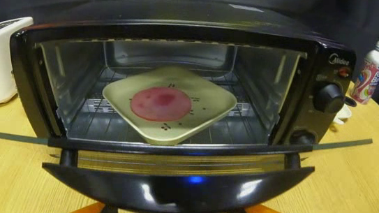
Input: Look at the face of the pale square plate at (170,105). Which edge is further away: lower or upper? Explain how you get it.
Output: Normal (right, down, forward): [0.09, -0.72, -0.69]
Result: upper
